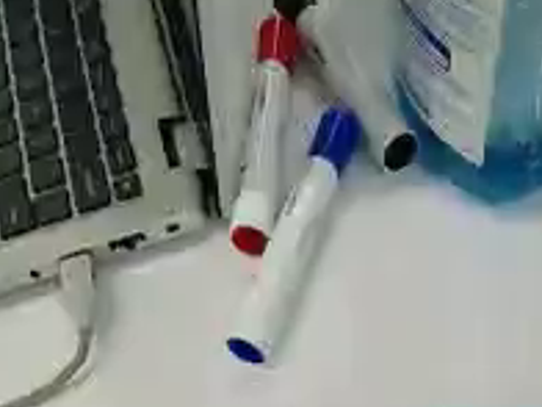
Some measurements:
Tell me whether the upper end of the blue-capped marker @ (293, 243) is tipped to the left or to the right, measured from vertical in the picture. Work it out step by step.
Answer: Ends: upper (350, 109); lower (245, 360)
Result: Right.
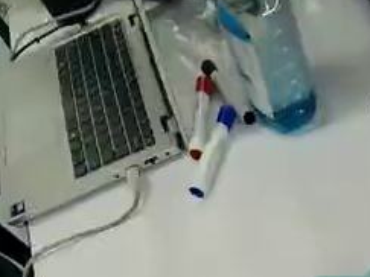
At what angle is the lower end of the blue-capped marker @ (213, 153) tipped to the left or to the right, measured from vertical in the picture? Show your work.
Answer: Ends: lower (197, 197); upper (231, 106)
Result: 20 deg left.
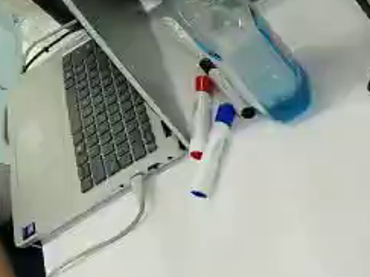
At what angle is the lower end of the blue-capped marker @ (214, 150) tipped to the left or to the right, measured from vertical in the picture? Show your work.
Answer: Ends: lower (199, 197); upper (229, 103)
Result: 18 deg left.
